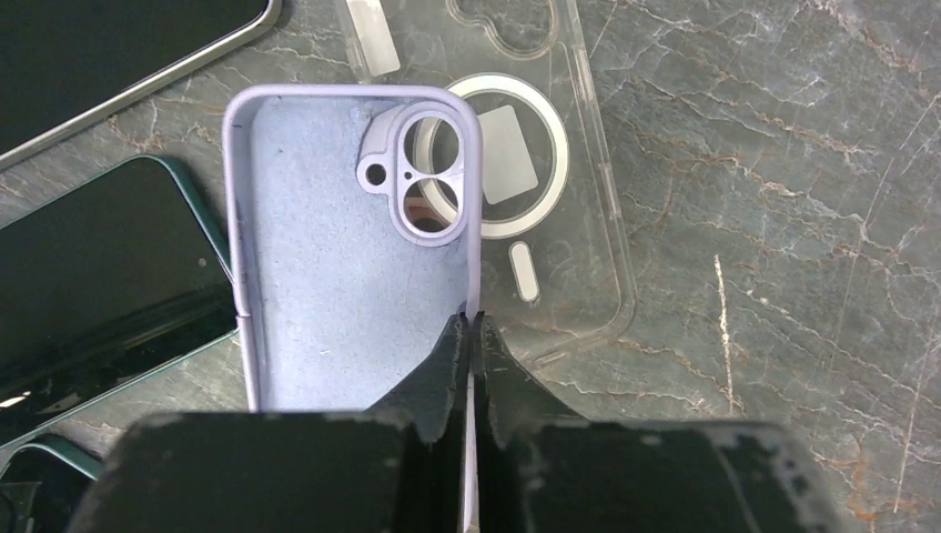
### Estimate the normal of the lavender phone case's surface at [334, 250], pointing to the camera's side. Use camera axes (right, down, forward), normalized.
[0.02, 0.30, -0.95]

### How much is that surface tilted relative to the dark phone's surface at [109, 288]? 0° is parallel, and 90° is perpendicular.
8°

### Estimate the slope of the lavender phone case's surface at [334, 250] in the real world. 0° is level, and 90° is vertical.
8°

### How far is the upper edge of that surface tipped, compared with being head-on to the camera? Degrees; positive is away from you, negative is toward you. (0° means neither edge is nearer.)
-16

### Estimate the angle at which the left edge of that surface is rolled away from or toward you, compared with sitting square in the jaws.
toward by 2°

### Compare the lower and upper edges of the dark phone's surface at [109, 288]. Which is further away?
lower

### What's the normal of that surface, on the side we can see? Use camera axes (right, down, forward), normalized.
[-0.02, 0.18, -0.98]

